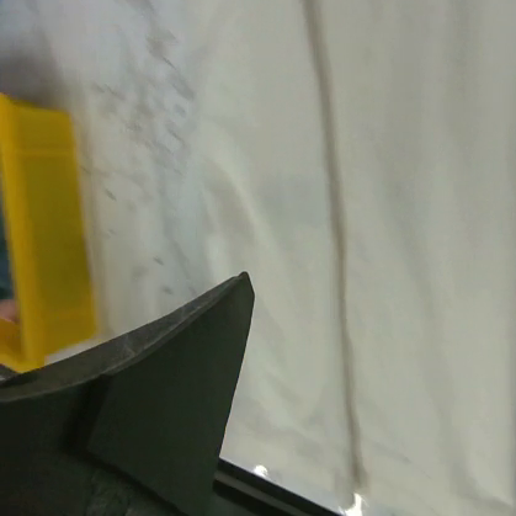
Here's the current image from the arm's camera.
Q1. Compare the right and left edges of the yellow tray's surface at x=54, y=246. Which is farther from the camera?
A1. The right edge.

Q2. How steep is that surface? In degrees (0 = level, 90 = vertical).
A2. 78°.

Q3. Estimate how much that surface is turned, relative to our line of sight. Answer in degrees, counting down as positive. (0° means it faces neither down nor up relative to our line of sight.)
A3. 4

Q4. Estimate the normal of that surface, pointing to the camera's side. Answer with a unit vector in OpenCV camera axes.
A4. [0.83, 0.06, -0.55]

